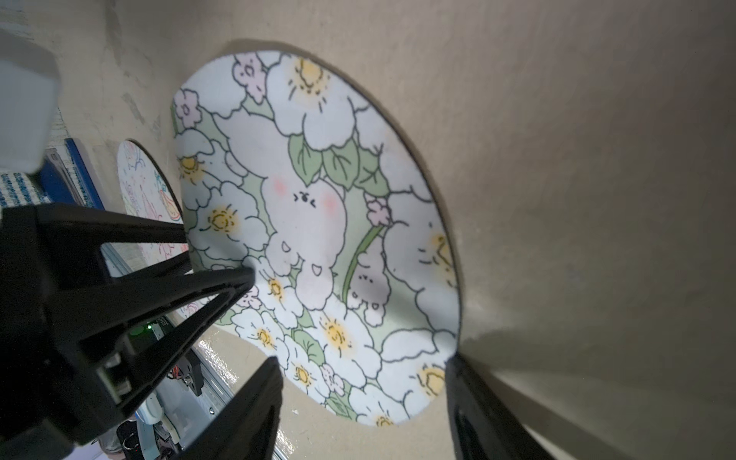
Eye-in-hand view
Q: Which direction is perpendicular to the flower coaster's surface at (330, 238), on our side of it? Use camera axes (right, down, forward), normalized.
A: x=-0.53, y=0.35, z=-0.77
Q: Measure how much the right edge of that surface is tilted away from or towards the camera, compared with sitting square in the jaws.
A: Towards by 33°
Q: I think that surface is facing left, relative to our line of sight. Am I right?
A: Yes
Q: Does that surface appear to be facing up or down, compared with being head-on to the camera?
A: Down
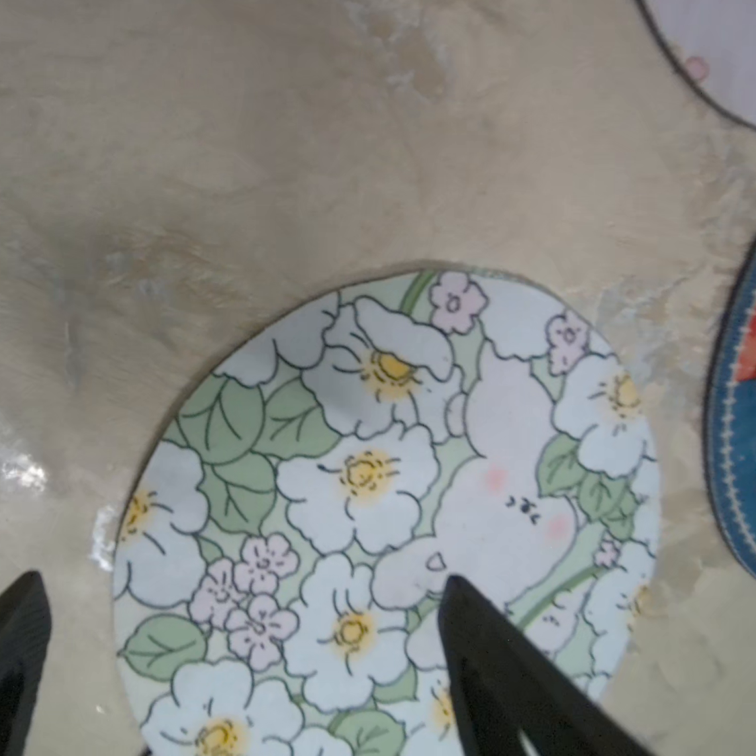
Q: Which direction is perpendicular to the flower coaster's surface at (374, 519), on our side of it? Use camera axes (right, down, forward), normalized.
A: x=0.42, y=0.24, z=-0.88
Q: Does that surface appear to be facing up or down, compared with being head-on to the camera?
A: Down
